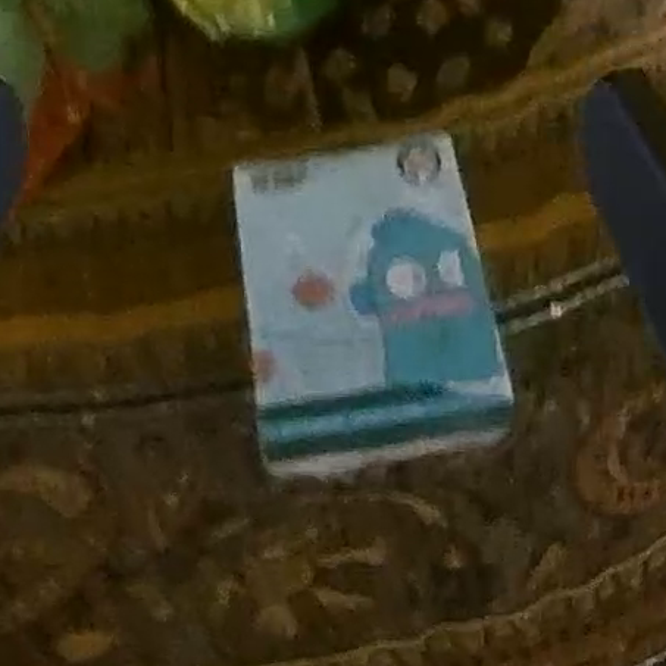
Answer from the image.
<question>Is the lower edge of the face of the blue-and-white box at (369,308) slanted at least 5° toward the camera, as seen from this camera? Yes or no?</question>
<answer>yes</answer>
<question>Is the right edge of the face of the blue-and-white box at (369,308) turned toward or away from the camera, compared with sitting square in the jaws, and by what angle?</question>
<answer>1° toward the camera</answer>
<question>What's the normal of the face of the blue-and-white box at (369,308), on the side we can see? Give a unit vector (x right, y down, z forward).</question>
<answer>x=0.01, y=-0.26, z=-0.96</answer>
